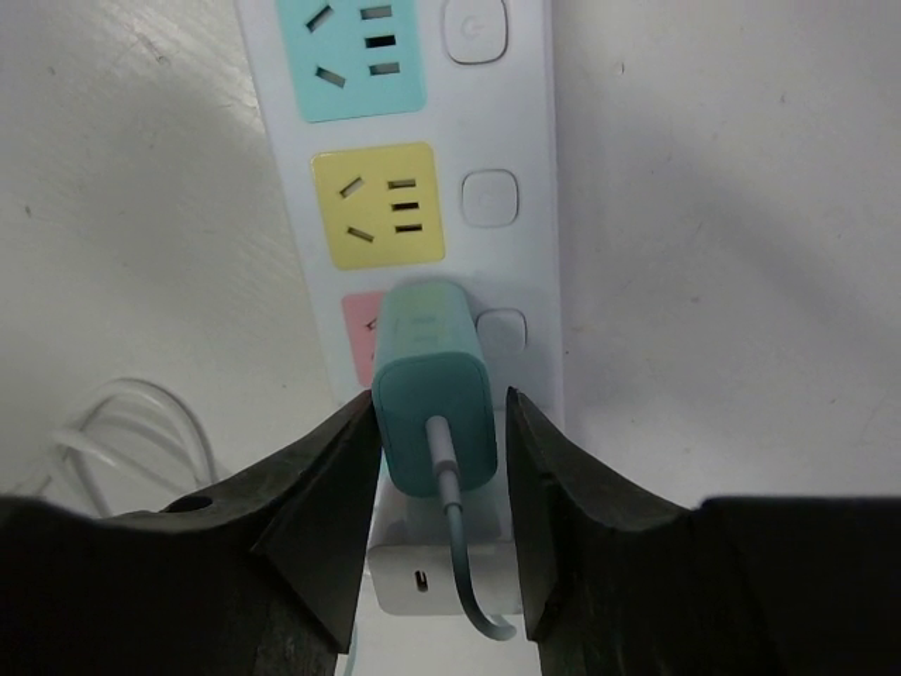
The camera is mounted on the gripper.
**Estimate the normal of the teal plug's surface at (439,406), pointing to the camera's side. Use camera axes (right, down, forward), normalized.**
(0.06, 0.37, -0.93)

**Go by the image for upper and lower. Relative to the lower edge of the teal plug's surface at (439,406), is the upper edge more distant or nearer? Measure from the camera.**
nearer

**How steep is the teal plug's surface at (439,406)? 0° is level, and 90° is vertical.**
10 degrees

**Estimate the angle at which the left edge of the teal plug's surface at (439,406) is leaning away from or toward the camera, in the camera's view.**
3 degrees toward the camera

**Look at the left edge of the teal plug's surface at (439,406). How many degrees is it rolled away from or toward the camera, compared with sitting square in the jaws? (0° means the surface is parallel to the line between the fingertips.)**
5 degrees toward the camera

